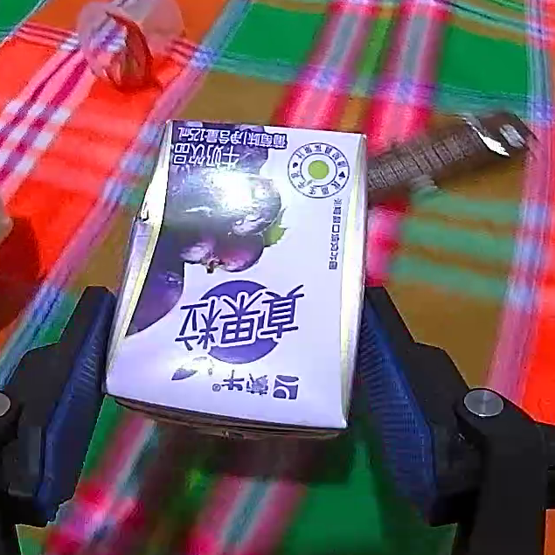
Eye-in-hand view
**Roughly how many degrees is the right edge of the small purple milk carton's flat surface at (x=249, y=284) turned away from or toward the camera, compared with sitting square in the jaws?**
6 deg toward the camera.

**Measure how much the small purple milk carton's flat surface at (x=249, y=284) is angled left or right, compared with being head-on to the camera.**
3 deg left.

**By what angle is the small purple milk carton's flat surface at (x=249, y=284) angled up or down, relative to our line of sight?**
20 deg up.

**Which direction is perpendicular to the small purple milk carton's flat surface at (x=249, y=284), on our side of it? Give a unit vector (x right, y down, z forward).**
[-0.01, -0.36, -0.93]

